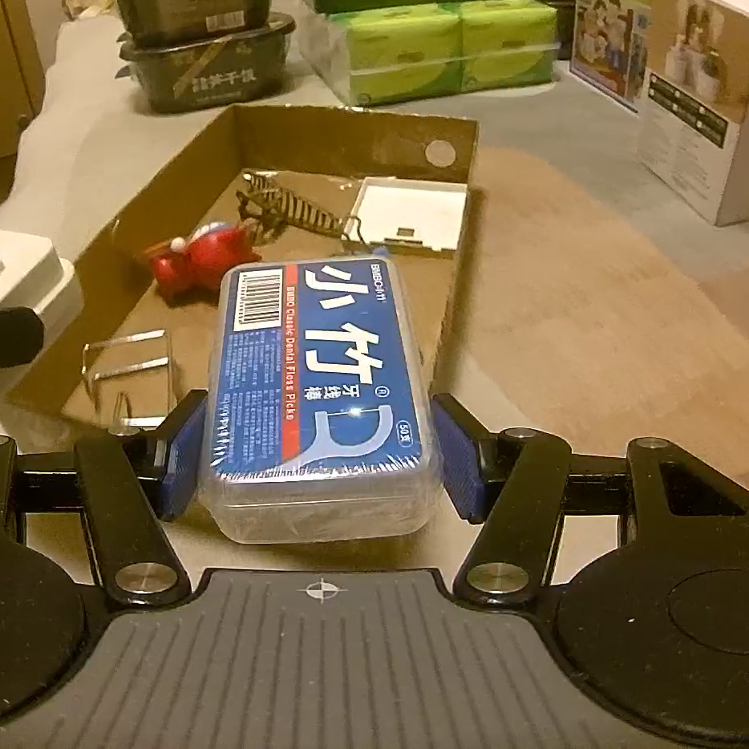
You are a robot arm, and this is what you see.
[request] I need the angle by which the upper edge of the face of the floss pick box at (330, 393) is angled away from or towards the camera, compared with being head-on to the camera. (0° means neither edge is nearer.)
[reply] 40° away from the camera.
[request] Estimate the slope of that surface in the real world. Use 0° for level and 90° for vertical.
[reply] 1°.
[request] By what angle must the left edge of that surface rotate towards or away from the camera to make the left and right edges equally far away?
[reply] Turn it 3° towards the camera.
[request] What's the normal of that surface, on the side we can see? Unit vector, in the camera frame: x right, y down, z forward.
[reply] (0.01, -0.66, -0.75)
